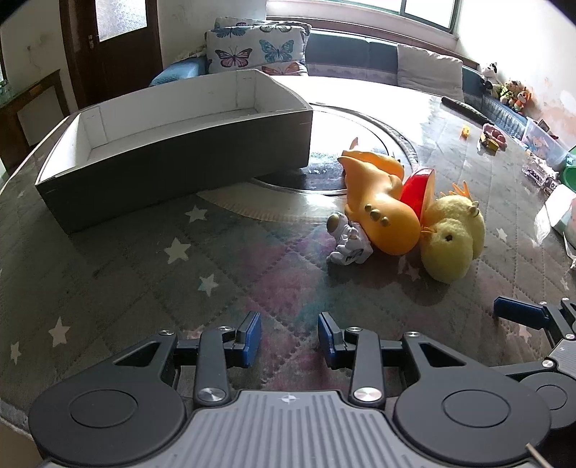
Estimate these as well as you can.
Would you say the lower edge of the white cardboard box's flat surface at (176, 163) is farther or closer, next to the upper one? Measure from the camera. farther
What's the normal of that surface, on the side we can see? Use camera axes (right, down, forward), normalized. (0.39, 0.74, -0.54)
